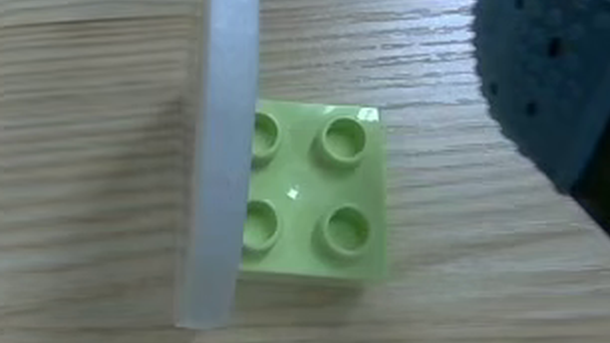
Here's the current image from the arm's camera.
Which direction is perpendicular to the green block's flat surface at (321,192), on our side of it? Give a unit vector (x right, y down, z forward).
(0.08, -0.16, -0.98)

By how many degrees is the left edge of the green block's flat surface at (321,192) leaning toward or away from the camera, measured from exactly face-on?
6° toward

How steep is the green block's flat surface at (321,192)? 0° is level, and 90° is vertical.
0°

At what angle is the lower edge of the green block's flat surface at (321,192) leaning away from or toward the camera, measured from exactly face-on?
8° toward

